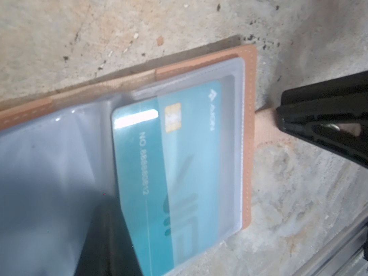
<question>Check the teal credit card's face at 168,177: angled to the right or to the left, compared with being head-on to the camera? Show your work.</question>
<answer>Normal (right, down, forward): x=0.66, y=0.36, z=-0.66
Result: to the right</answer>
